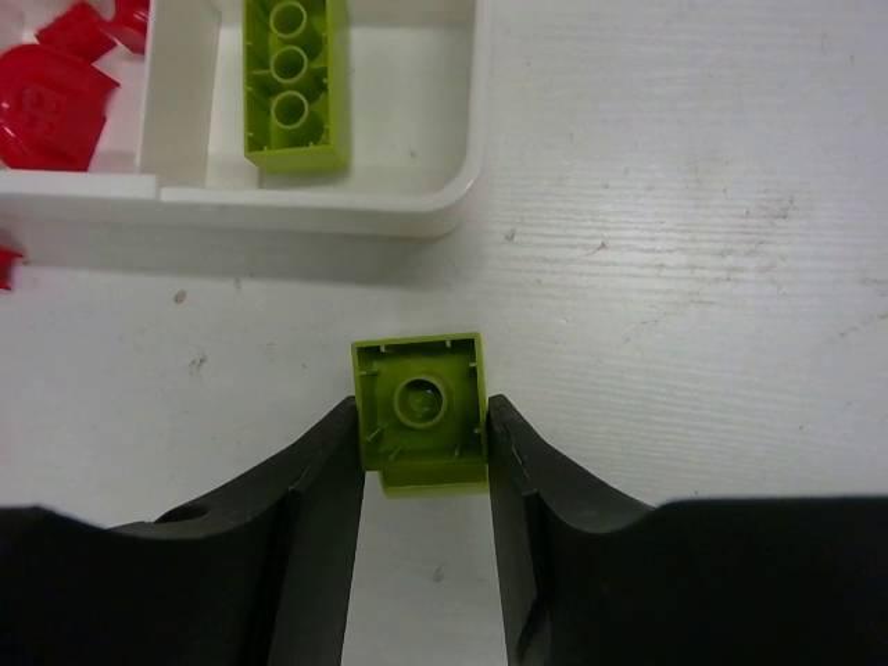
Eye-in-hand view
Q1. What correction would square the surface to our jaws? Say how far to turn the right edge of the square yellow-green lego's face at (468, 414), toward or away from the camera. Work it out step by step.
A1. Normal (right, down, forward): x=-0.17, y=-0.02, z=-0.99
Line between the fingertips: x=1.00, y=-0.01, z=-0.01
Result: Turn it 9° away from the camera

